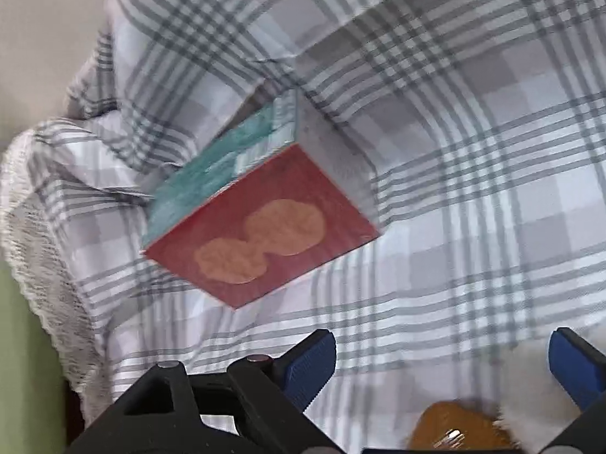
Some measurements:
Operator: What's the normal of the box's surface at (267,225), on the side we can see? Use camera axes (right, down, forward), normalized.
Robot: x=0.04, y=0.72, z=-0.69
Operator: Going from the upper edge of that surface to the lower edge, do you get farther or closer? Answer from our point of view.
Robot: farther
